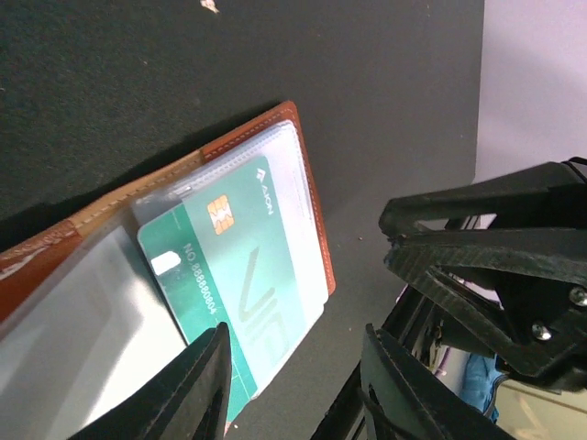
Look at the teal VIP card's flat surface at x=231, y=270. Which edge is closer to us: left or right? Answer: Left
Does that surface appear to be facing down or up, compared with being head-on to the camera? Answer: Down
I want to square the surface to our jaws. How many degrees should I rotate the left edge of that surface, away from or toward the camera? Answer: Turn it 57 degrees away from the camera
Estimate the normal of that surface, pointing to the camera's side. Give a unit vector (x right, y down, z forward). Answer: x=0.83, y=0.12, z=-0.55
